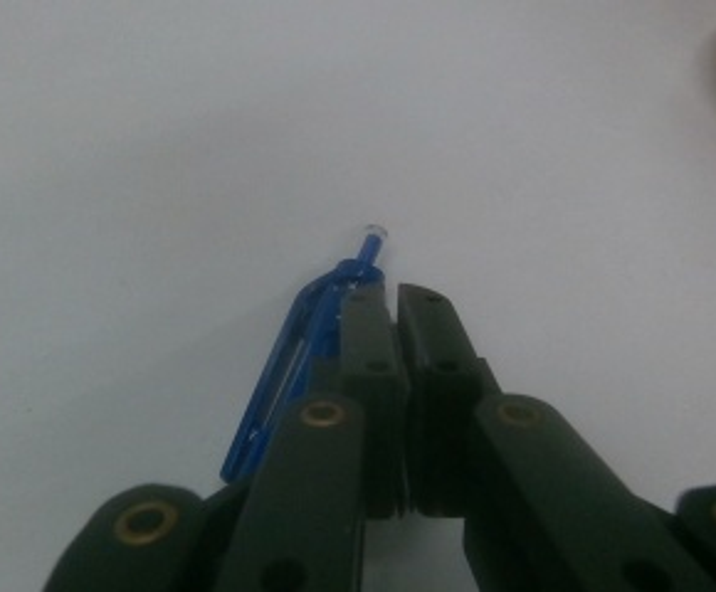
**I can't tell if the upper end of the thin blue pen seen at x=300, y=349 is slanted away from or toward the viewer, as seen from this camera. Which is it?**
away

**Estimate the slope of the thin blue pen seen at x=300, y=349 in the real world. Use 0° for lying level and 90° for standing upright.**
2°

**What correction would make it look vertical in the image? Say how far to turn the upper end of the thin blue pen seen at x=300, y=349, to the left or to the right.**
turn it 31° left

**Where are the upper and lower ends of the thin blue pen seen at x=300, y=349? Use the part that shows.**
x=374, y=227 and x=222, y=480

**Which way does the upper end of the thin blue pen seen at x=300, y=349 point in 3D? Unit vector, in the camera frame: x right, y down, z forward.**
x=0.46, y=-0.79, z=0.41

